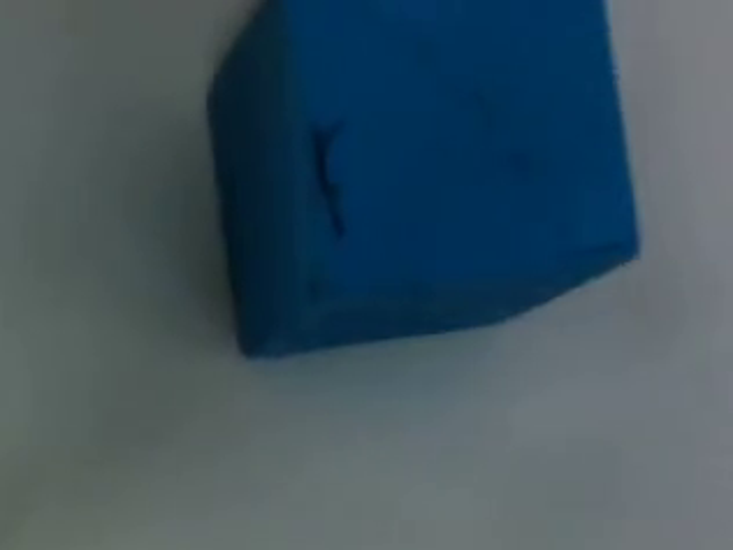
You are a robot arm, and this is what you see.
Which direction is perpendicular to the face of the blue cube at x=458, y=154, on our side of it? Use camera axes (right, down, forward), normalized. x=0.31, y=-0.23, z=-0.92
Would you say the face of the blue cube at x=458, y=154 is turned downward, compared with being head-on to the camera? No
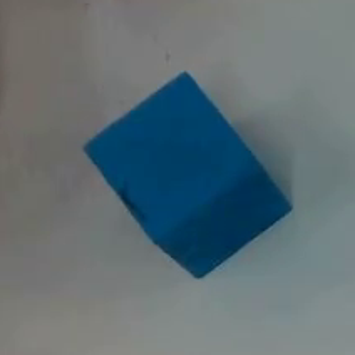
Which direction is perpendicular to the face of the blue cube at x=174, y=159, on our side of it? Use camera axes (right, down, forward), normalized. x=-0.33, y=-0.35, z=-0.88
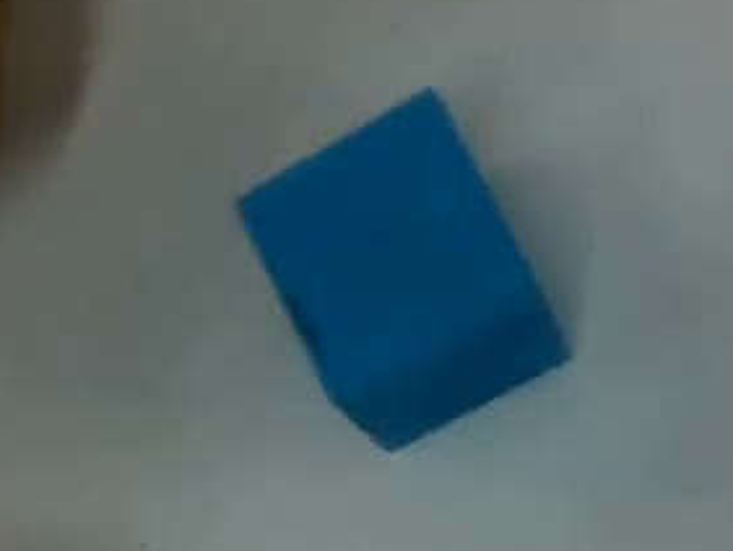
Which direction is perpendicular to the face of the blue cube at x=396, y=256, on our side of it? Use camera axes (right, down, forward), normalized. x=-0.24, y=-0.32, z=-0.92
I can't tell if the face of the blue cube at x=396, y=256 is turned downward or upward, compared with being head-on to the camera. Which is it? Up
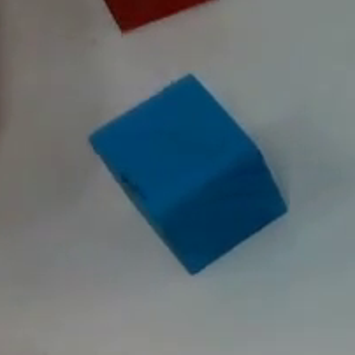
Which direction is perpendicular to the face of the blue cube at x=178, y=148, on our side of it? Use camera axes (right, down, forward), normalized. x=-0.29, y=-0.53, z=-0.80
